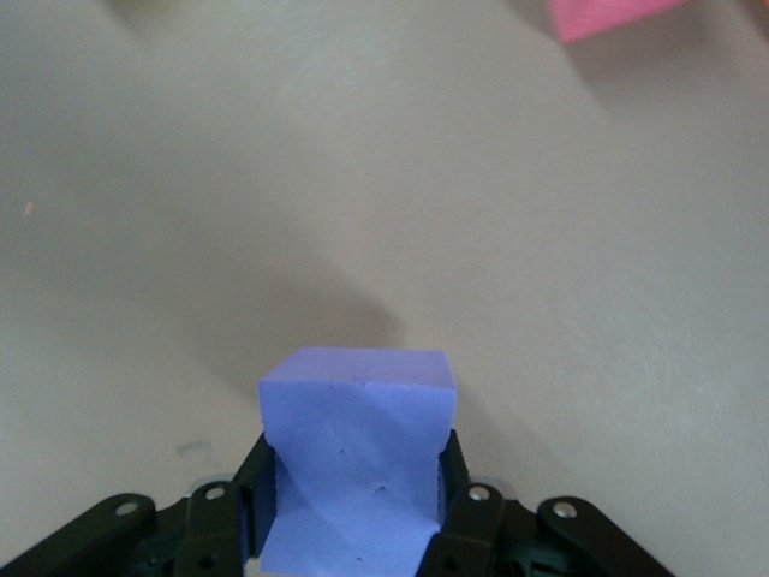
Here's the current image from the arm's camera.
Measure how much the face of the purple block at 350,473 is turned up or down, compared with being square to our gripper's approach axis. 0°.
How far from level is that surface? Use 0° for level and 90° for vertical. 1°.
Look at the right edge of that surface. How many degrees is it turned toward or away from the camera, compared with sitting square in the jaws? Toward by 2°.
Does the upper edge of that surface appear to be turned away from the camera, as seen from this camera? No.
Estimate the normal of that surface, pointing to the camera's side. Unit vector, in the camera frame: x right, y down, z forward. (-0.05, 0.08, -1.00)
